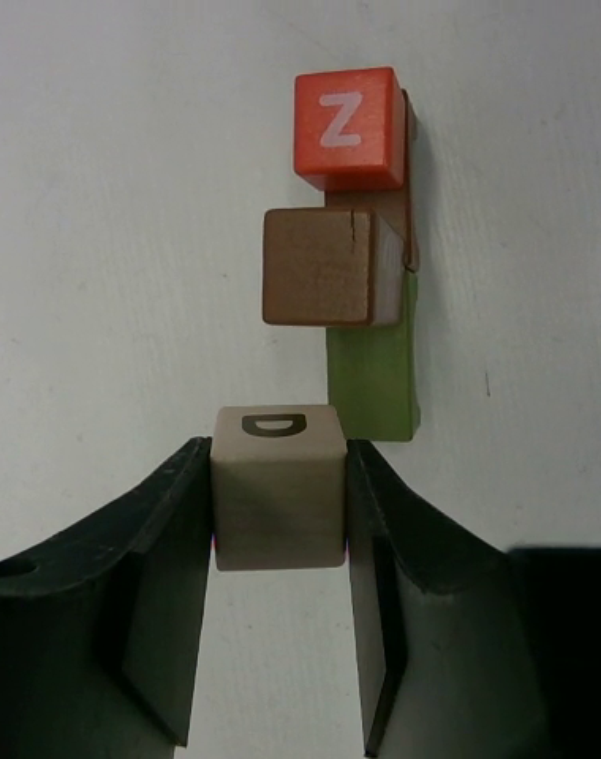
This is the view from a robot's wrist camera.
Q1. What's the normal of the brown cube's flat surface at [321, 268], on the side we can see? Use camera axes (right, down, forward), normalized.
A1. (-0.25, 0.07, -0.97)

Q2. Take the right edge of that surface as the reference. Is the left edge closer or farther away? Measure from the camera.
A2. farther away

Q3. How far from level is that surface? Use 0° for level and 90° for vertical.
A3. 1 degree

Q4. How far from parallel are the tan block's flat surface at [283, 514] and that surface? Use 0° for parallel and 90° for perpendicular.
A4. 20 degrees

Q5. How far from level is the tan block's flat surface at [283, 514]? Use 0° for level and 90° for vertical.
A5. 20 degrees

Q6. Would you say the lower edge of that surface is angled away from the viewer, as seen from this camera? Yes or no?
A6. yes

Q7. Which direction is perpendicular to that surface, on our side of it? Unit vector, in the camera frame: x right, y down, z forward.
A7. (0.01, 0.29, -0.96)

